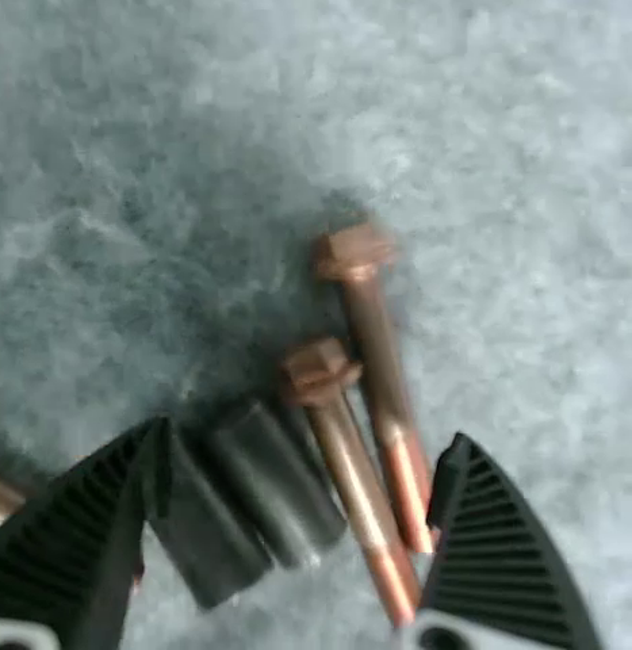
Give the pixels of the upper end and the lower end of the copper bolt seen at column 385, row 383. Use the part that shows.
column 349, row 227 and column 425, row 553
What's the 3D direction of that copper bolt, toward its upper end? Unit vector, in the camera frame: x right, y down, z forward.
[-0.23, -0.96, -0.14]
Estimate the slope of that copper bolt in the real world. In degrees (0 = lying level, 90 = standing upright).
5°
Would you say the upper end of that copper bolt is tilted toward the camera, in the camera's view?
yep
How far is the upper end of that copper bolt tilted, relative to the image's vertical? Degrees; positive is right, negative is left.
-13
